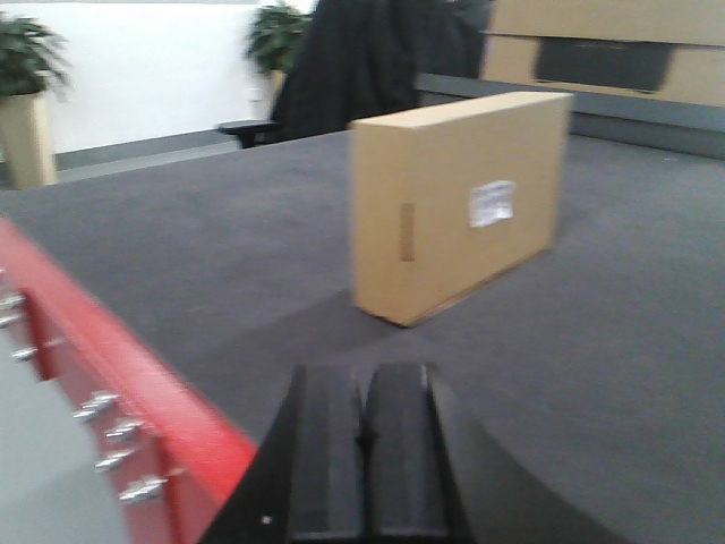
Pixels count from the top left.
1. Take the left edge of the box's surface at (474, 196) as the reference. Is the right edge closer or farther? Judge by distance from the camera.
Farther.
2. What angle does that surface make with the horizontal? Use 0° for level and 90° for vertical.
88°.
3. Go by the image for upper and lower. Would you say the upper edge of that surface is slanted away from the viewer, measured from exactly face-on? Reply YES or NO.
NO
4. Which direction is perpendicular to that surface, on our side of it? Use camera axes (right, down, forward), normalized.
(0.73, 0.28, -0.63)
